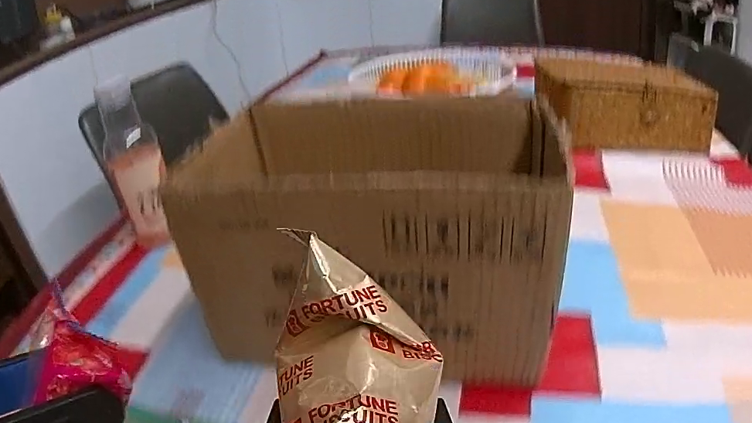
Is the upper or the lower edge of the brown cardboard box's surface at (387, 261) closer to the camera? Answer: the upper edge
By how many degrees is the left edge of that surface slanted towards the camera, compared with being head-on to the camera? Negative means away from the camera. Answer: -14
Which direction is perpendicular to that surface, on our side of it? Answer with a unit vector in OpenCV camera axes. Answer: (-0.21, 0.52, -0.83)
